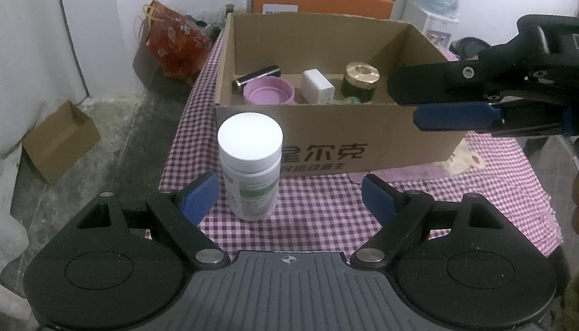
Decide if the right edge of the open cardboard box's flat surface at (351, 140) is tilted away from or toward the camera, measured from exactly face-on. Away from the camera
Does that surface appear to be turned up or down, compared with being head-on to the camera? Down
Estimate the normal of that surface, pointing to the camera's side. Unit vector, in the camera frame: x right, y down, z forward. (0.13, 0.81, -0.57)
